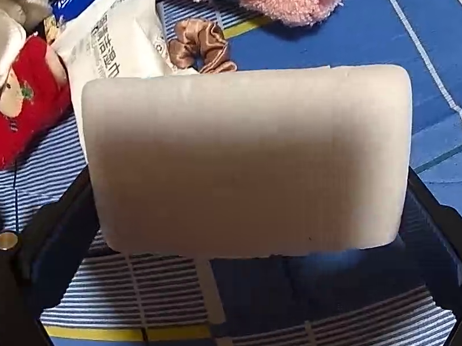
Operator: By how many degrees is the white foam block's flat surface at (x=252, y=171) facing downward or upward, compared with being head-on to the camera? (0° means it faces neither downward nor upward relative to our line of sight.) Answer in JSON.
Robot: {"direction": "down", "degrees": 20}
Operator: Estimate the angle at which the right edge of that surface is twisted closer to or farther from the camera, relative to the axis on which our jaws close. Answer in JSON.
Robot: {"direction": "closer", "degrees": 4}
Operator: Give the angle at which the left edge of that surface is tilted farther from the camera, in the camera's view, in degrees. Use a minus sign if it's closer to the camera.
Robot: 3
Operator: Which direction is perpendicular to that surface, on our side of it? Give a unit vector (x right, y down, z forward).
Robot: x=-0.11, y=0.34, z=-0.93
